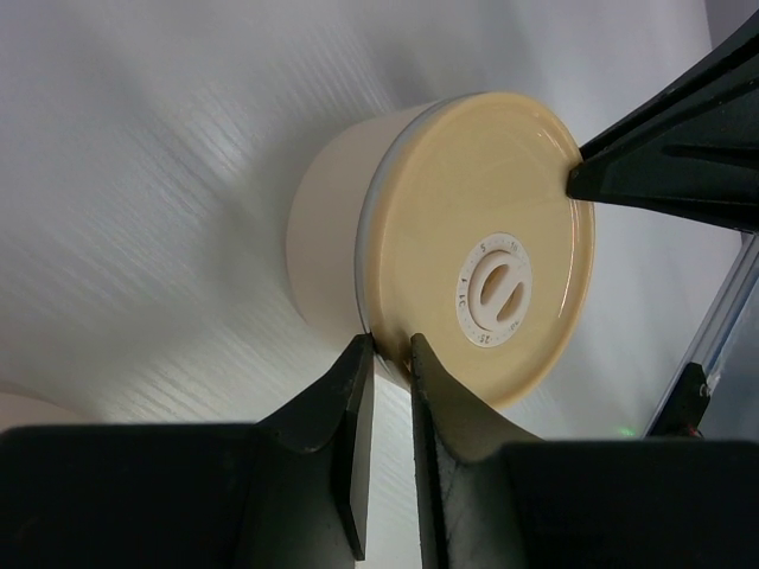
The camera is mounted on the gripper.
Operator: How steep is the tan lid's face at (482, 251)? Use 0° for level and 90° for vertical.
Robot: 1°
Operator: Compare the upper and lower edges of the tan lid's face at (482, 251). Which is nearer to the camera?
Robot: upper
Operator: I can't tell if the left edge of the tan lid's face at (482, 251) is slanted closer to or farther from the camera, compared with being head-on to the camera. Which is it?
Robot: closer
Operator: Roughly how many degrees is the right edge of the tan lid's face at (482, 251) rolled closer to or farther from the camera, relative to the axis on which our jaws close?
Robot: 37° farther
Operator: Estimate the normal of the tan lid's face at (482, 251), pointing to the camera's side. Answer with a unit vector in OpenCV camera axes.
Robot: (0.57, 0.17, -0.80)
